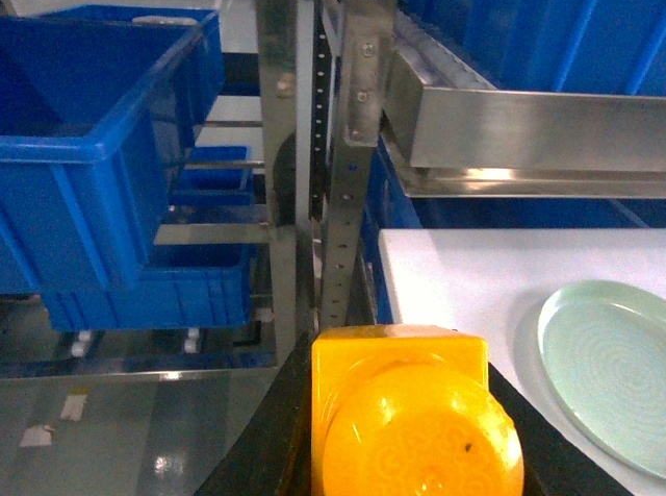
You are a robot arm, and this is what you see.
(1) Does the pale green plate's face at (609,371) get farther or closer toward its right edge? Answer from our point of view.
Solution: Farther
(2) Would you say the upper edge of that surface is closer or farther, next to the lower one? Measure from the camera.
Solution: Farther
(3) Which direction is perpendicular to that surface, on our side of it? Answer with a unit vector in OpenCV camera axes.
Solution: x=0.08, y=-0.66, z=-0.75
